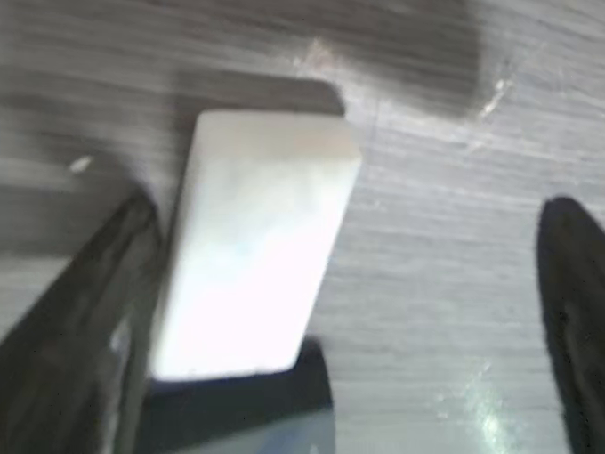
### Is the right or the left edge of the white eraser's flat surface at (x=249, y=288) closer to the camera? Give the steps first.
Normal (right, down, forward): x=0.17, y=0.75, z=-0.64
Result: Left

